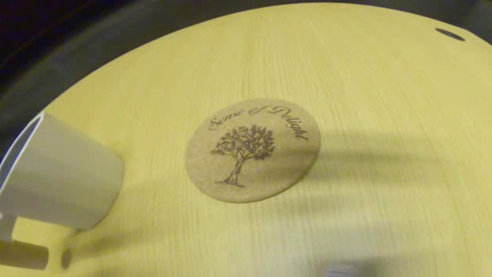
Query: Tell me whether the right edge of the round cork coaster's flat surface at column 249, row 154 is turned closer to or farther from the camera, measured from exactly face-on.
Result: closer
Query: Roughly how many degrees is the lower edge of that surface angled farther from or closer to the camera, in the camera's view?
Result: closer by 33 degrees
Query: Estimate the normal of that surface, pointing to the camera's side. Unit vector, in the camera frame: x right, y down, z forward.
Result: [-0.24, -0.59, -0.77]
